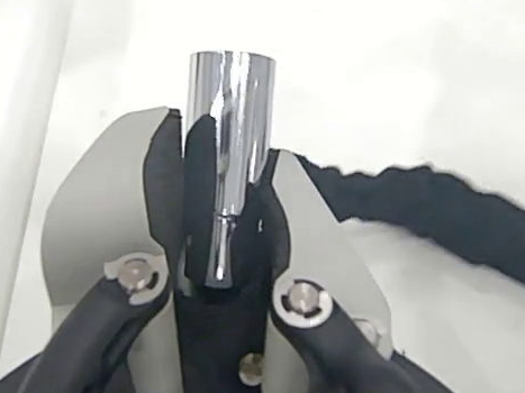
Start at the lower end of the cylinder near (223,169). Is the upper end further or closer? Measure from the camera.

Further.

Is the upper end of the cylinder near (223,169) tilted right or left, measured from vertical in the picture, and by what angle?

Right by 3 degrees.

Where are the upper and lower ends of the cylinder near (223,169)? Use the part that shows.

(230,51) and (216,288)

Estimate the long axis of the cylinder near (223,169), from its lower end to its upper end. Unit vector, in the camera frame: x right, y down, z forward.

x=0.05, y=-0.99, z=0.13

